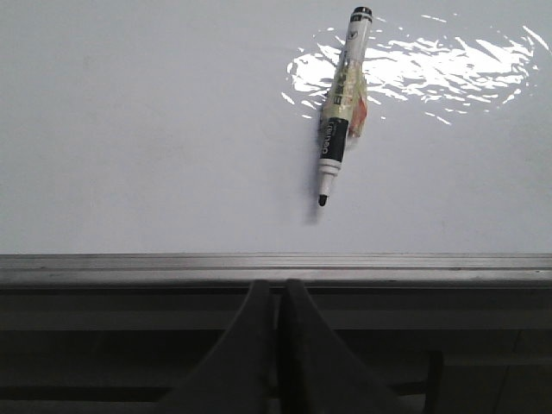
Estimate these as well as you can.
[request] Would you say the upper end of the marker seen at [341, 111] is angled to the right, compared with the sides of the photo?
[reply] yes
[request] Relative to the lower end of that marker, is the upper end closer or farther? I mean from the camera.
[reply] farther
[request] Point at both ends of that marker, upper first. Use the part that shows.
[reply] [363, 6] and [321, 205]
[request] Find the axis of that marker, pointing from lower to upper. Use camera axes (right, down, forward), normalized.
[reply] x=0.22, y=-0.97, z=0.14
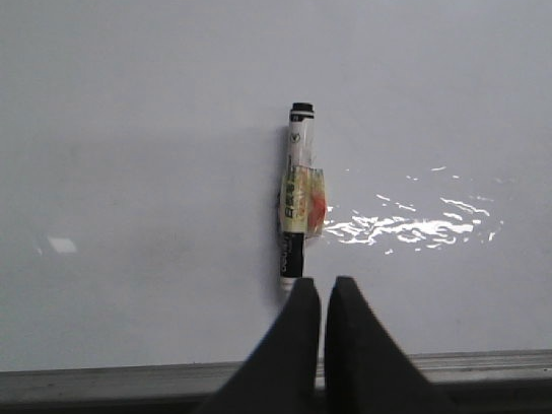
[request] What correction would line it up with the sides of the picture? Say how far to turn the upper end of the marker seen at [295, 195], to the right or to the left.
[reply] turn it to the left by 3 degrees
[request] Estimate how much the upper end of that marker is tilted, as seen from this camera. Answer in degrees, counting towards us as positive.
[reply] 4
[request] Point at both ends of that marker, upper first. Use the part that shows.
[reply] [301, 102] and [290, 289]
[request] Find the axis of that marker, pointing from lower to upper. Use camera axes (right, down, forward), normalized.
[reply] x=0.05, y=-0.99, z=-0.10
